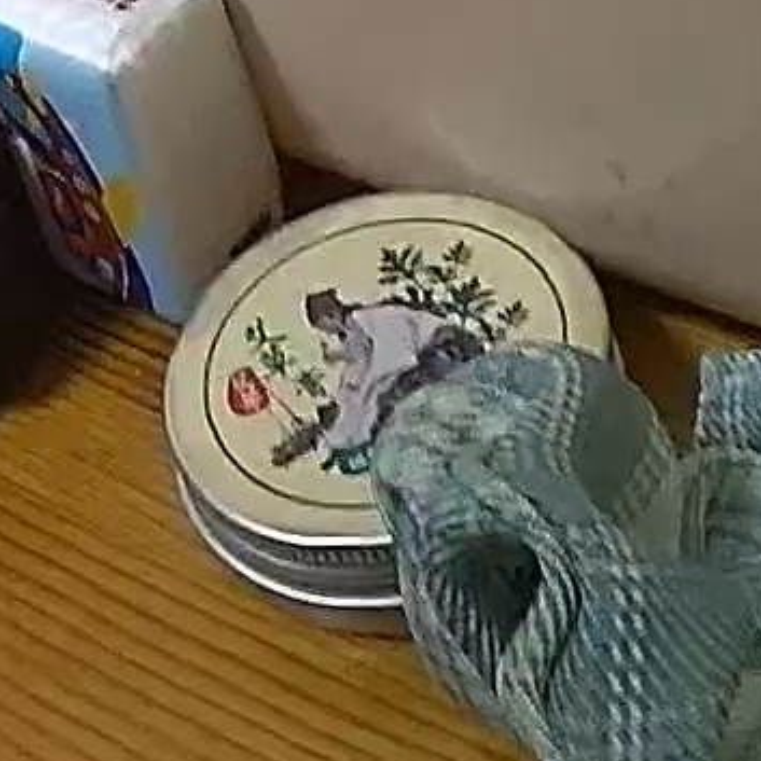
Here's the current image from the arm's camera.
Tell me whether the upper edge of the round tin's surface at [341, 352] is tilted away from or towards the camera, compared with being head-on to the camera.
away

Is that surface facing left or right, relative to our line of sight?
left

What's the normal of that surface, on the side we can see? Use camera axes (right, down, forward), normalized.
(-0.18, -0.63, -0.76)

